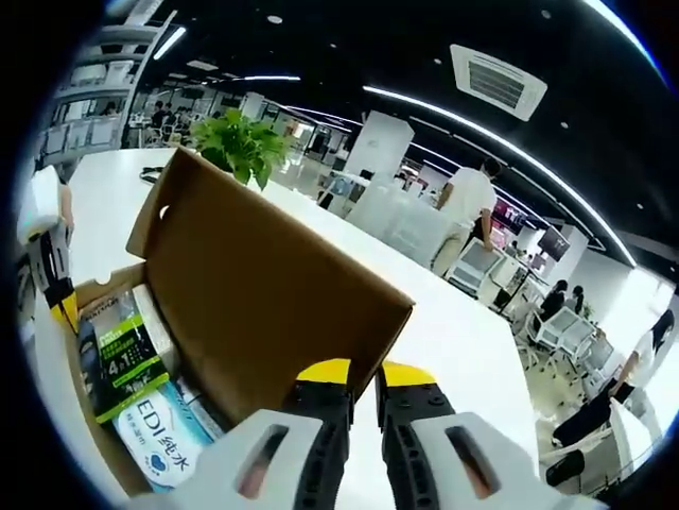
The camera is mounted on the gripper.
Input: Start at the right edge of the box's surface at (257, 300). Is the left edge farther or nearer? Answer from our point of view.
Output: farther
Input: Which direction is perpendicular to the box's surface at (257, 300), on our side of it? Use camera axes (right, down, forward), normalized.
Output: (-0.34, -0.14, -0.93)
